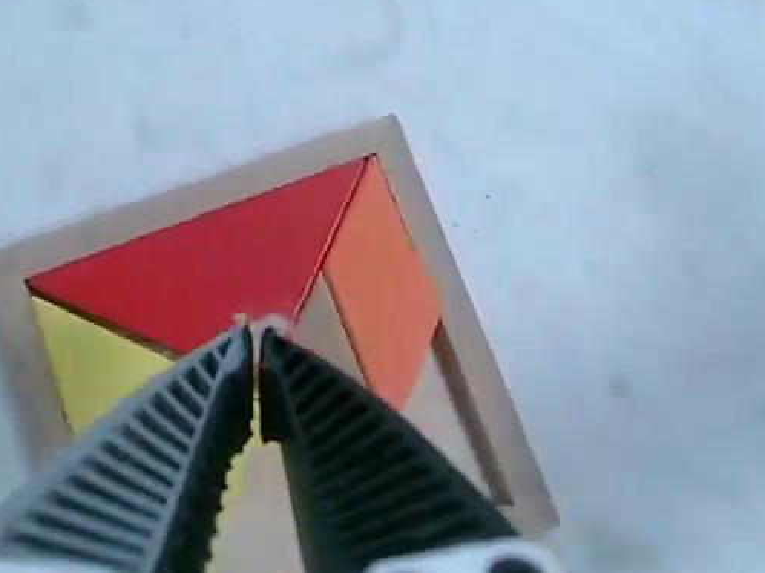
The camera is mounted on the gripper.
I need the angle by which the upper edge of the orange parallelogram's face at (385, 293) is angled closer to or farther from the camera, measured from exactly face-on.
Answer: Farther from the camera by 1°
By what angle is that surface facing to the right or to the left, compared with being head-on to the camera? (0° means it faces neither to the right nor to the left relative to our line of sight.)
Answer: To the right by 16°
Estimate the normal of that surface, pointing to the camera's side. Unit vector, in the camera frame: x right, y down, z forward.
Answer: (0.28, -0.02, -0.96)
